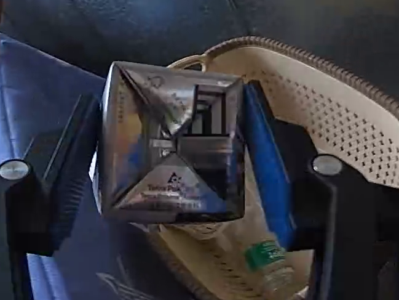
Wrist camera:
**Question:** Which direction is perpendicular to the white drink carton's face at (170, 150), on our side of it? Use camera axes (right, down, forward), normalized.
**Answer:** [0.20, -0.07, -0.98]

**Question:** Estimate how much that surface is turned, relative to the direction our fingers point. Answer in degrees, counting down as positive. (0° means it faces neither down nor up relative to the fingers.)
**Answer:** -41

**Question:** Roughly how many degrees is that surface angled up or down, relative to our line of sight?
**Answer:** up by 4 degrees

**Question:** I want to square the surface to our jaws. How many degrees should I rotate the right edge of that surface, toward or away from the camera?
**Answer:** turn it toward the camera by 7 degrees

